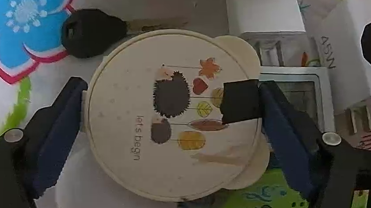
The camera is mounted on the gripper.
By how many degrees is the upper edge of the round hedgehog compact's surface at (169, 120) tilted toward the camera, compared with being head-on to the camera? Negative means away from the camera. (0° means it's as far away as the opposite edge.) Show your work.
Normal (right, down, forward): x=0.13, y=-0.15, z=-0.98
Result: -5
